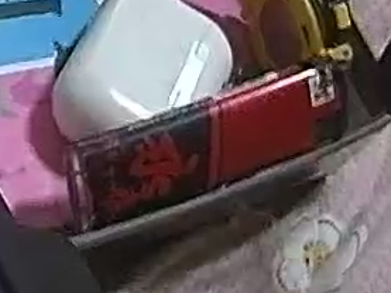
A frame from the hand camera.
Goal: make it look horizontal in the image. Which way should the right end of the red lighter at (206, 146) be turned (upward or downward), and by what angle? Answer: Turn it 21 degrees downward
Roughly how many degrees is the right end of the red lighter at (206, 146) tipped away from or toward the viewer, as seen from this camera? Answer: 26 degrees away from the viewer
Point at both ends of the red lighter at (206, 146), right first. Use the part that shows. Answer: (343, 90) and (67, 195)
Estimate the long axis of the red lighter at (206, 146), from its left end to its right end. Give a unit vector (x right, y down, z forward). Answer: (0.86, -0.28, 0.42)
